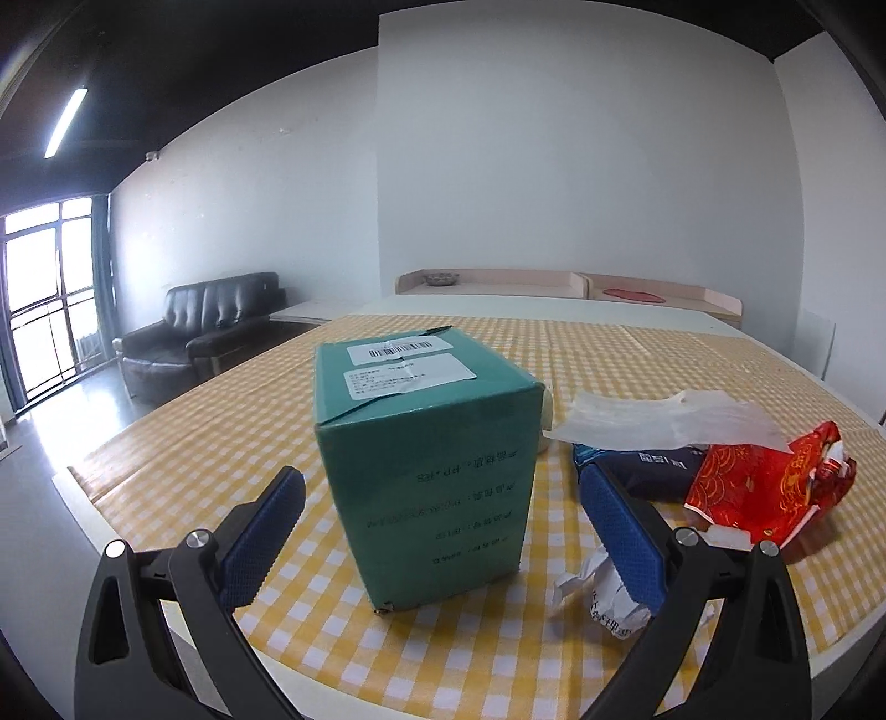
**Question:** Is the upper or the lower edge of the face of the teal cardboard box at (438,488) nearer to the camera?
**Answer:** Upper.

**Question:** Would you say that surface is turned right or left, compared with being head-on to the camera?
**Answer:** Right.

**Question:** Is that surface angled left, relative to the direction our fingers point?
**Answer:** No.

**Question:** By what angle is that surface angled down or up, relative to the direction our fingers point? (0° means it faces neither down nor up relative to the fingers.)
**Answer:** 5 degrees down.

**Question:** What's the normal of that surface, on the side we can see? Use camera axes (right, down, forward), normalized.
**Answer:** (0.31, 0.32, -0.90)

